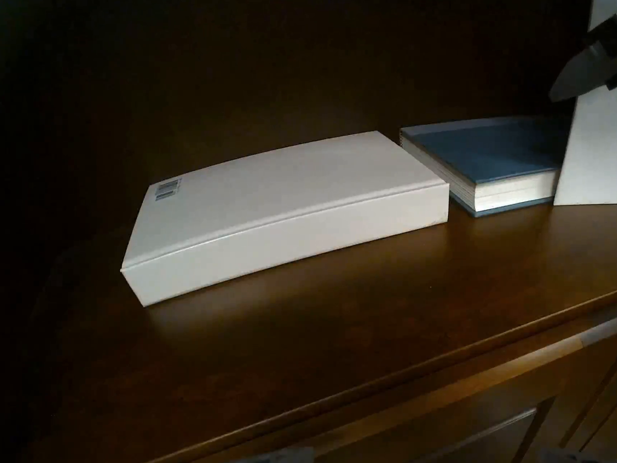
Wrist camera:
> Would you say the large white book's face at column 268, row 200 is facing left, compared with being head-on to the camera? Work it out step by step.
Normal (right, down, forward): x=-0.20, y=-0.86, z=-0.47
Result: yes
